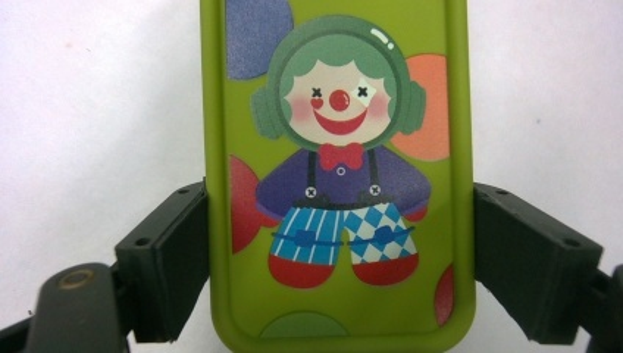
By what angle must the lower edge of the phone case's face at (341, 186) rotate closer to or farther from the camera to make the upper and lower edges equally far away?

turn it closer to the camera by 3 degrees

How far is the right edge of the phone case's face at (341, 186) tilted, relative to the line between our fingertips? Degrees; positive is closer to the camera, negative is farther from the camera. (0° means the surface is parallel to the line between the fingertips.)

-1

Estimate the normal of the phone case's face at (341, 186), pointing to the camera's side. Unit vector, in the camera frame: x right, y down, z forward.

[0.01, 0.02, -1.00]

